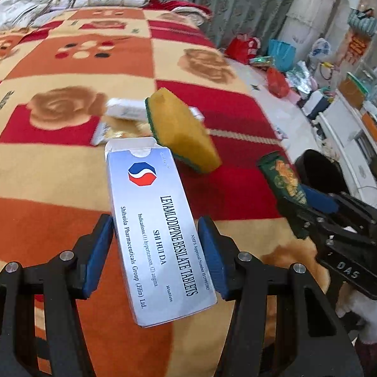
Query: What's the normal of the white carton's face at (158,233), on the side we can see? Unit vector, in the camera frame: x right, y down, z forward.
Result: [0.30, -0.48, -0.83]
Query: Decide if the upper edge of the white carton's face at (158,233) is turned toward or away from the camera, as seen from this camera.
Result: away
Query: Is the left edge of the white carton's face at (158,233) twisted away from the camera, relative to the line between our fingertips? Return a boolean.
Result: false
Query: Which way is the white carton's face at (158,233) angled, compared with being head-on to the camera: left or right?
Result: right
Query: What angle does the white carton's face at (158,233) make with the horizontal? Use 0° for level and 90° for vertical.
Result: 1 degree
